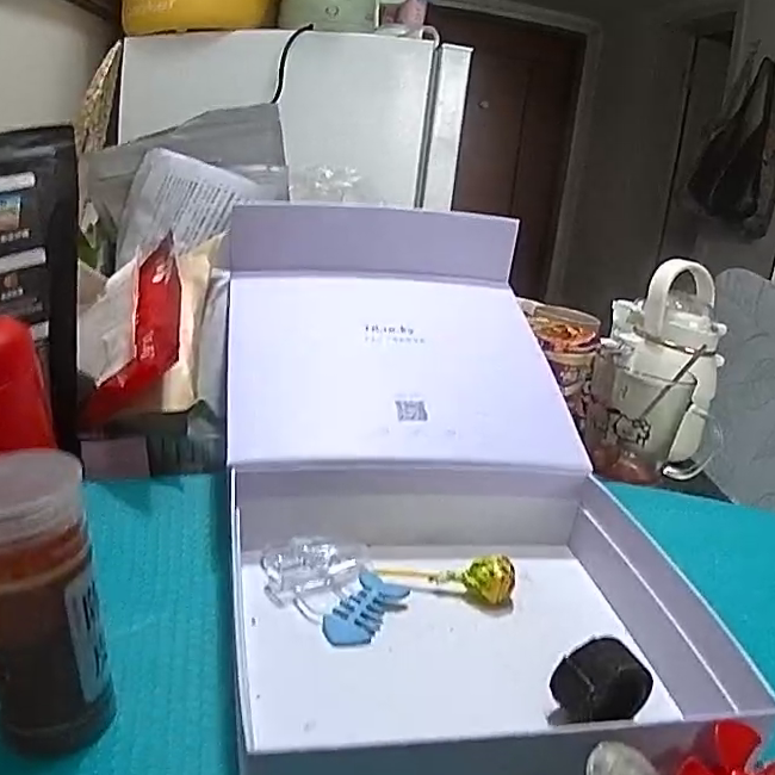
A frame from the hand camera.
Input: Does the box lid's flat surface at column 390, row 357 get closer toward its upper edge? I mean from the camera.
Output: no
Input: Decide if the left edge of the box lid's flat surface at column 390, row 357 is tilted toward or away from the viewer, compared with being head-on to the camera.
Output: toward
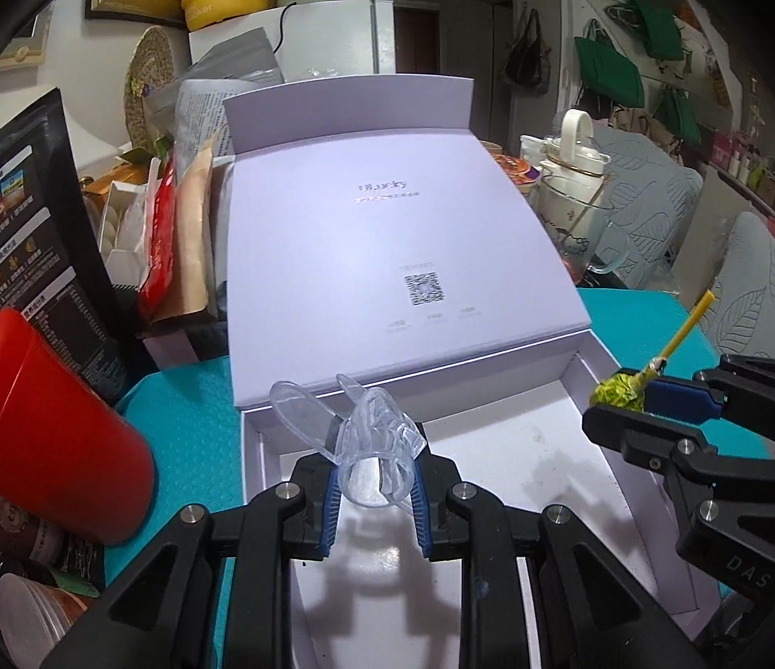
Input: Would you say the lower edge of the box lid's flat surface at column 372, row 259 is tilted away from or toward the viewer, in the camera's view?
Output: toward
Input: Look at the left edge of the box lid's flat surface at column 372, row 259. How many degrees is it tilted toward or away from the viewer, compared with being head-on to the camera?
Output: 3 degrees toward
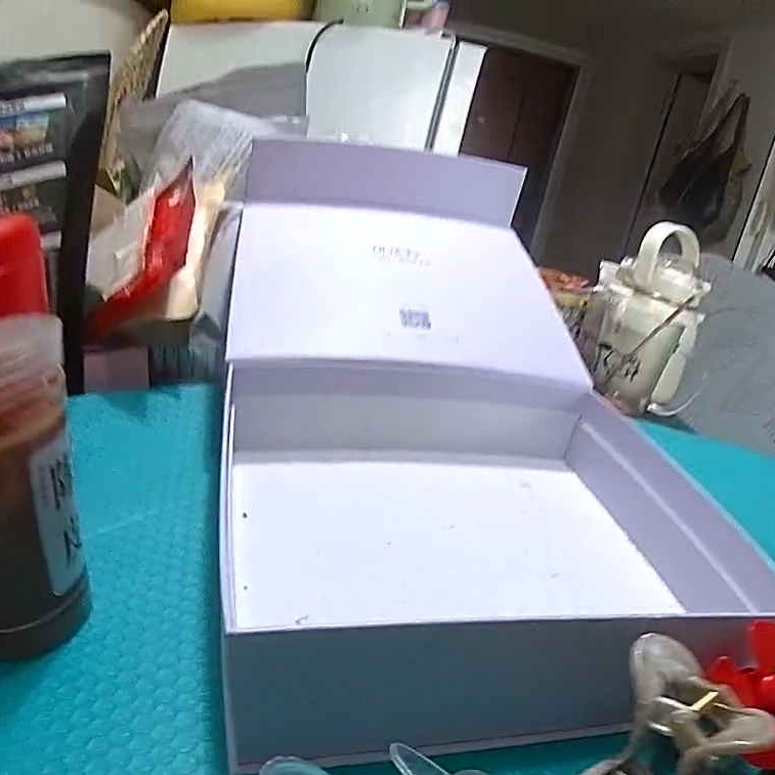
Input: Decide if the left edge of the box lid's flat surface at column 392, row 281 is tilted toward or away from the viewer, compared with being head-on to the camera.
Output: toward
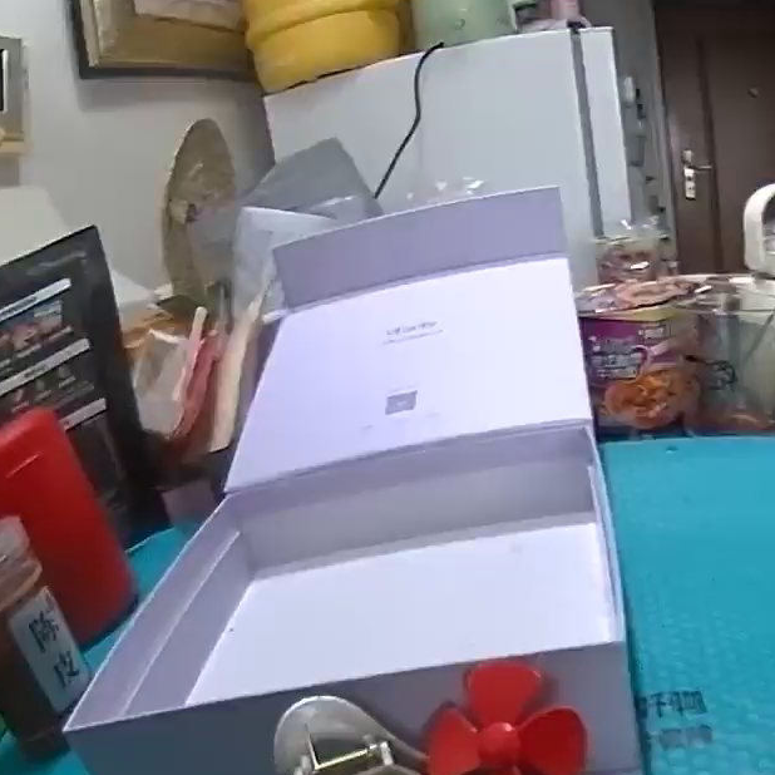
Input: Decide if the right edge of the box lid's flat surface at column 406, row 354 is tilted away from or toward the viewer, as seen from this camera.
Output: toward
